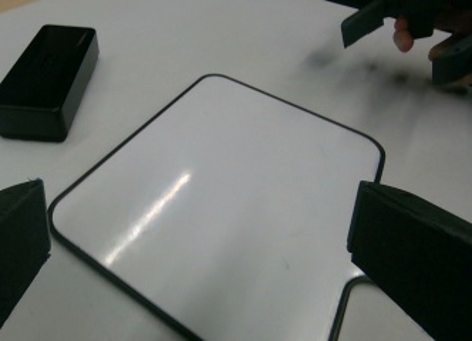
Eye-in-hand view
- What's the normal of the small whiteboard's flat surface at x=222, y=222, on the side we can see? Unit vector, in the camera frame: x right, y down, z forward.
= (0.22, -0.66, -0.72)
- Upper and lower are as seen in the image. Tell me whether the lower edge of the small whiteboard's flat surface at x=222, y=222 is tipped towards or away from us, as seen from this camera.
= Towards us.
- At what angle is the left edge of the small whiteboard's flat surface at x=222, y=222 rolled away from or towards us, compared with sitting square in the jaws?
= 4 deg towards us.
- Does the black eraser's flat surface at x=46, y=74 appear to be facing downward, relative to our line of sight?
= No.
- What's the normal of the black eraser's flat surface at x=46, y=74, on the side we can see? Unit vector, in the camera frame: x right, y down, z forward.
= (0.24, -0.66, -0.71)
